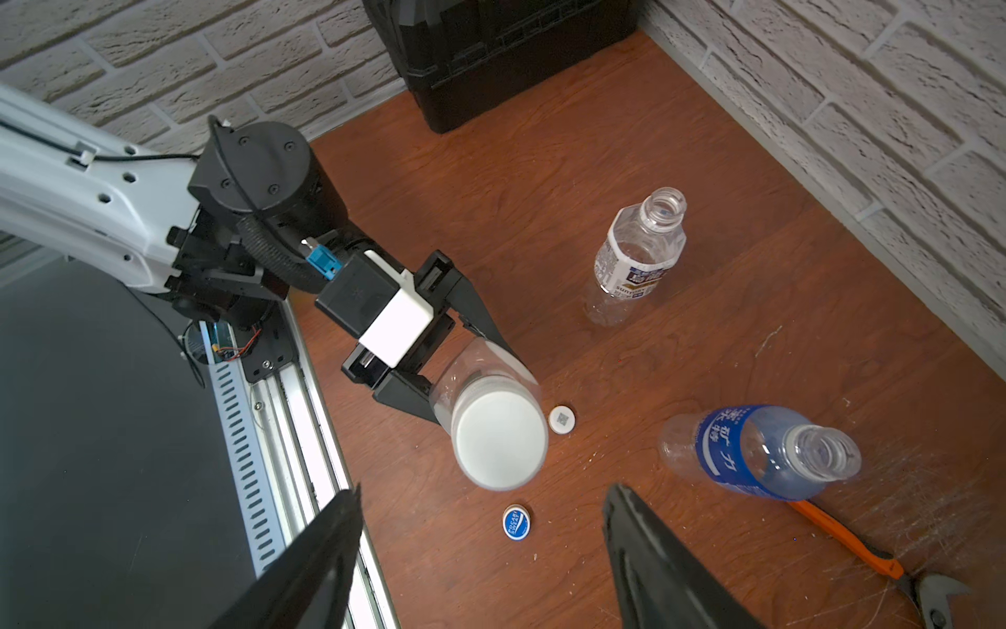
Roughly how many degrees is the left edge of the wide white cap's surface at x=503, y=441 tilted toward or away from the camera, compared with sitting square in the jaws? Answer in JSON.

{"direction": "toward", "degrees": 3}

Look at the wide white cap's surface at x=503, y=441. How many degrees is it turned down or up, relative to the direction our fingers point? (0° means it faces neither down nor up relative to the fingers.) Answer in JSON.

{"direction": "up", "degrees": 27}

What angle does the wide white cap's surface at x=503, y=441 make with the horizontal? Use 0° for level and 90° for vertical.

19 deg

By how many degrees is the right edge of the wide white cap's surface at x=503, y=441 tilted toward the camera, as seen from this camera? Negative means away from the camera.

-5

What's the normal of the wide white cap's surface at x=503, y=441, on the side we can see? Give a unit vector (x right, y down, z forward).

x=0.09, y=0.01, z=-1.00

